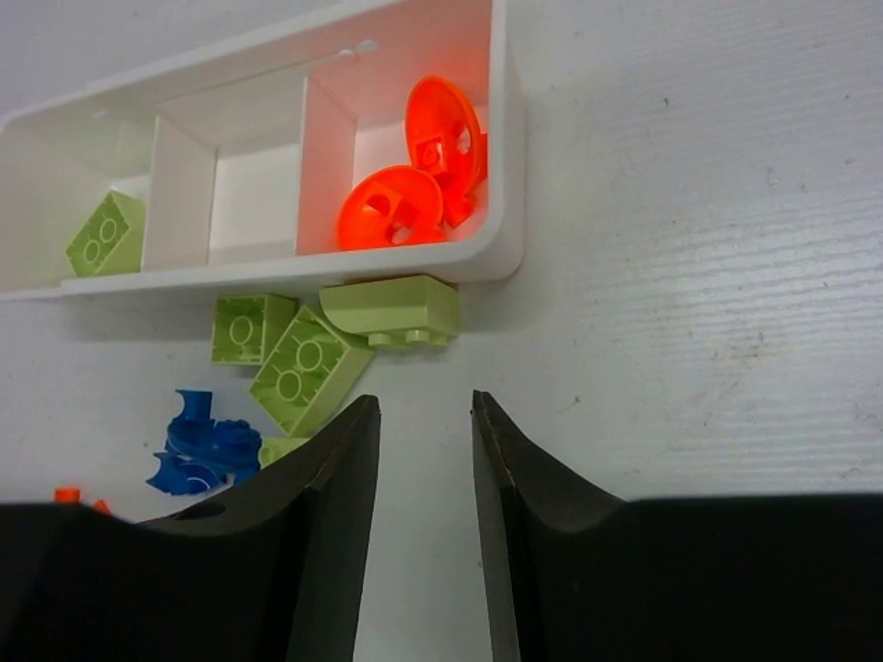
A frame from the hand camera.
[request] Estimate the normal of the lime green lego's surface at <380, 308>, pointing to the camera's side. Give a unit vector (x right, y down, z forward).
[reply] x=-0.40, y=-0.09, z=-0.91
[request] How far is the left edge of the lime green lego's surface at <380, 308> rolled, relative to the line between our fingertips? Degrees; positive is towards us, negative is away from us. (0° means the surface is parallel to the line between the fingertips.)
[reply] -23
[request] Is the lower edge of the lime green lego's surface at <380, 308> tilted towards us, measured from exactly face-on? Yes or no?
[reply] Yes
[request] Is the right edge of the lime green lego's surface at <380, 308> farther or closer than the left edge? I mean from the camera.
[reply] Closer
